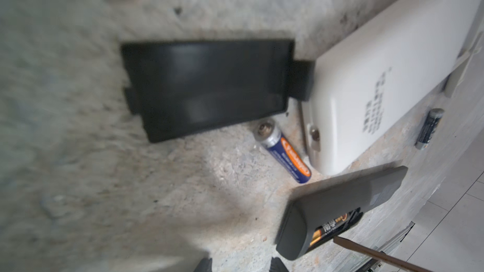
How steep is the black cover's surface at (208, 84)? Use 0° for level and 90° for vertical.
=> 0 deg.
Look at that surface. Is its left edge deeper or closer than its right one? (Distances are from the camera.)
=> Closer.
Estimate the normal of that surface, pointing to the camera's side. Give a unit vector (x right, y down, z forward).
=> [0.49, 0.34, -0.80]
